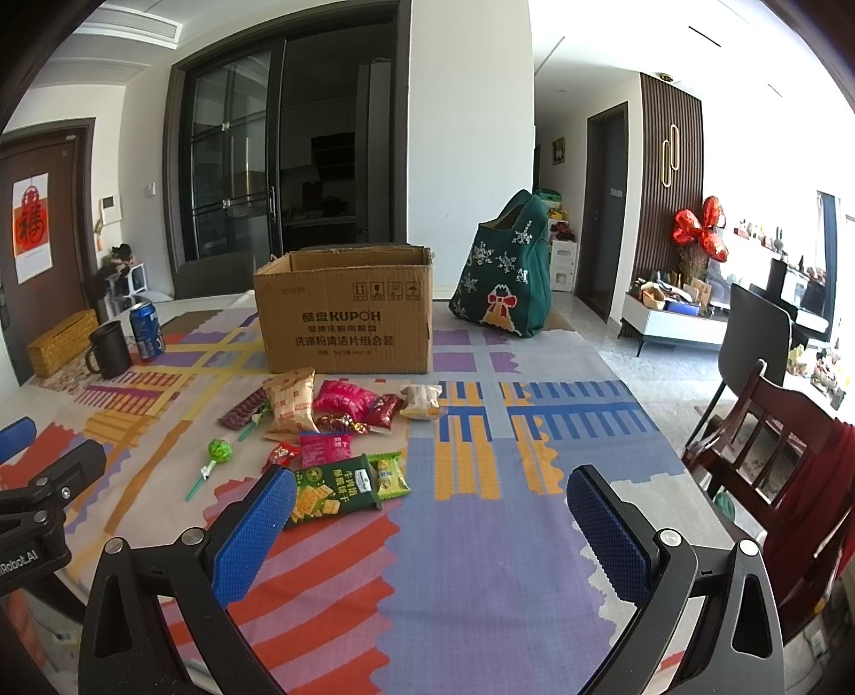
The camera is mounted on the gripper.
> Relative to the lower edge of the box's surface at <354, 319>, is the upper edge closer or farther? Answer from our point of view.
closer
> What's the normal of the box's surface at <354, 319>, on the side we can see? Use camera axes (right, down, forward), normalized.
(0.01, 0.46, -0.89)
